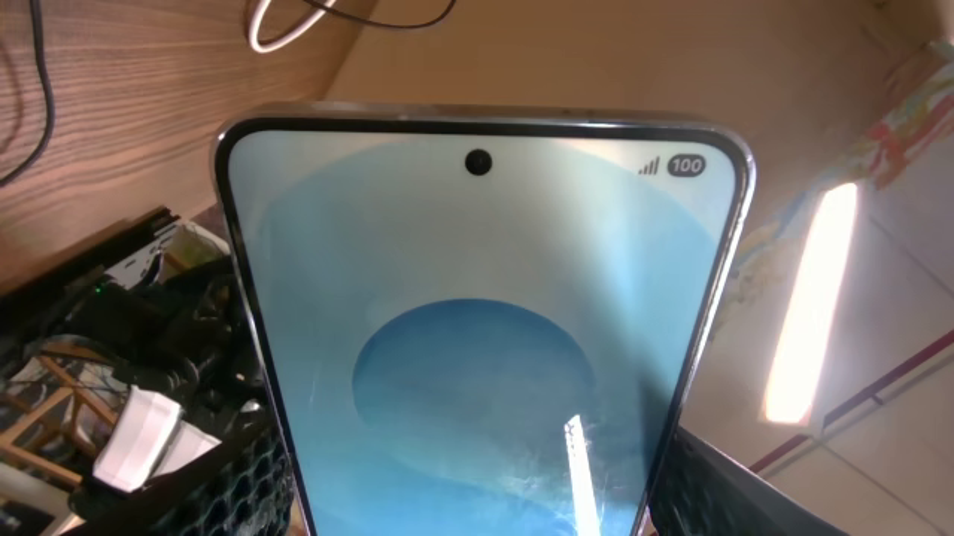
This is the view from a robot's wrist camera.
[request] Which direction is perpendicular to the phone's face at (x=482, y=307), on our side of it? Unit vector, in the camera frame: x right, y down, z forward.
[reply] x=-0.02, y=0.44, z=-0.90
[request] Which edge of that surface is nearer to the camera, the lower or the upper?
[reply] the upper edge
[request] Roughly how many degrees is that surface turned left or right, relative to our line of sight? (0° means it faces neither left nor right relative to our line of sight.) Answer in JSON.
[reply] {"direction": "left", "degrees": 1}
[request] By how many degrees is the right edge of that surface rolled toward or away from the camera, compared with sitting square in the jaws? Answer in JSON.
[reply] {"direction": "toward", "degrees": 1}
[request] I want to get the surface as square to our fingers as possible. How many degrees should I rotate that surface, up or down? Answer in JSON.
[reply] {"turn": "none", "degrees": 0}
